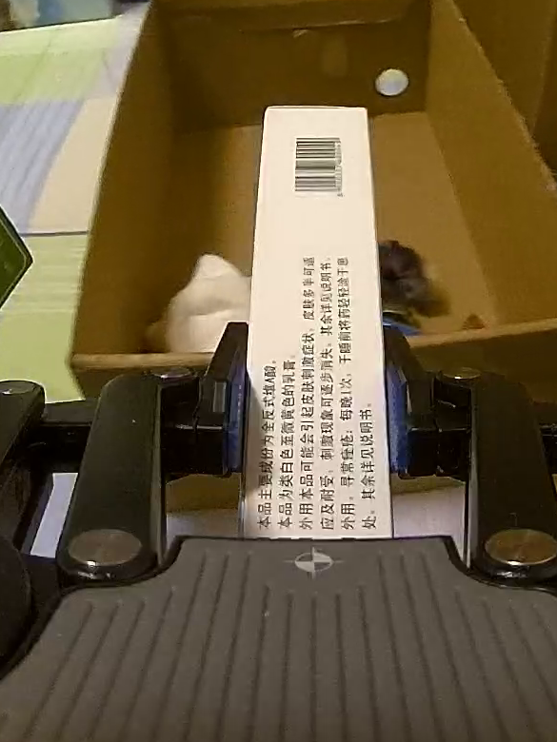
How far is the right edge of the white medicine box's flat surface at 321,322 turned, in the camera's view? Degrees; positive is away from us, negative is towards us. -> 0
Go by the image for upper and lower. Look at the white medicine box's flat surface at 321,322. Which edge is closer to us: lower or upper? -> the lower edge
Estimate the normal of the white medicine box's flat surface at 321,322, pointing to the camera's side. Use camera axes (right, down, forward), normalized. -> x=-0.05, y=-0.47, z=-0.88
